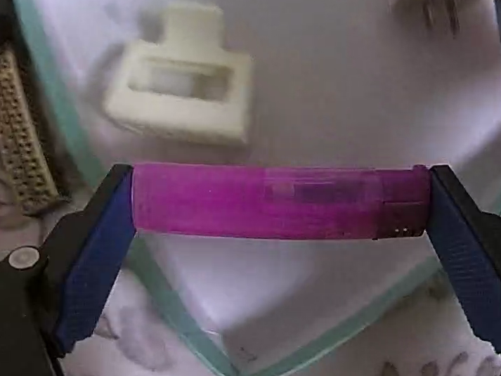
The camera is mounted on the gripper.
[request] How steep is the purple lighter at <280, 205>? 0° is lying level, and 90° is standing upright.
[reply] 1 deg.
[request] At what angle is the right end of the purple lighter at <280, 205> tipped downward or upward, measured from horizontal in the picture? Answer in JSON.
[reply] {"direction": "down", "degrees": 2}
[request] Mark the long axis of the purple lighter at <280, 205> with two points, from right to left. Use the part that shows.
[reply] <429, 203> and <130, 195>
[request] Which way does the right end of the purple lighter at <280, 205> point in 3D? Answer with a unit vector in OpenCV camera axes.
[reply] (1.00, 0.04, -0.03)
